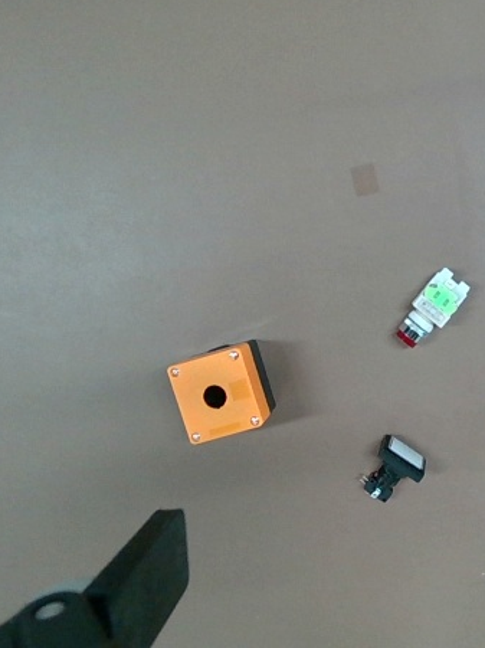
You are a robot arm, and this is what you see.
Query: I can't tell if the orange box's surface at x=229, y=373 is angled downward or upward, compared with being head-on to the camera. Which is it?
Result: downward
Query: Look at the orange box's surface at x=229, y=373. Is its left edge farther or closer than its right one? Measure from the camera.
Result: farther
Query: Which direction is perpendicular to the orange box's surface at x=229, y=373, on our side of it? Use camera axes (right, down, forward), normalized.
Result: x=-0.24, y=0.12, z=-0.96
